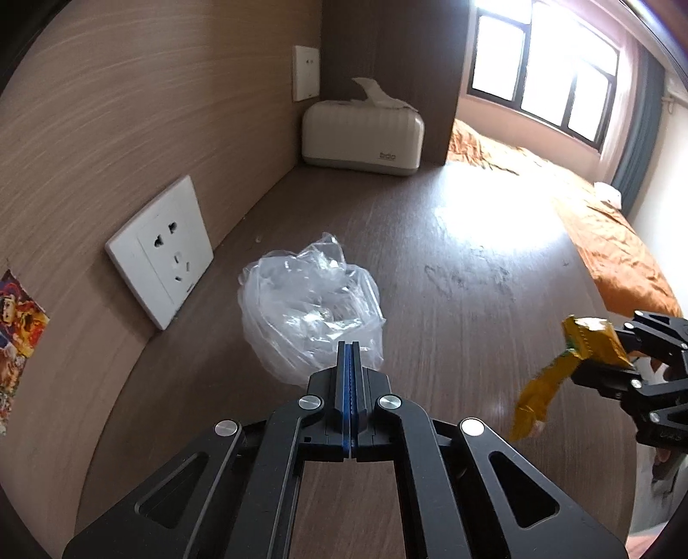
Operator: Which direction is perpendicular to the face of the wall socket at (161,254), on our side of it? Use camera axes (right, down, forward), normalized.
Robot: [0.97, 0.17, -0.14]
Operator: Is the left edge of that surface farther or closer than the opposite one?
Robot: closer
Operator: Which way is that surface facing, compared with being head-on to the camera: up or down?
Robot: down
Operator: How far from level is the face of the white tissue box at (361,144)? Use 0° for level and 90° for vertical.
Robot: 85 degrees
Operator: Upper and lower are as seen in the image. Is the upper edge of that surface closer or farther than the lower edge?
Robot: closer
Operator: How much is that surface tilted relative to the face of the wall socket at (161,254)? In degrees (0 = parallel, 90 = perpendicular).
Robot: 88 degrees
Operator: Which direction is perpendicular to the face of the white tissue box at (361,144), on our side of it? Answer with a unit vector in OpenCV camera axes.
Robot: [-0.19, 0.64, -0.74]
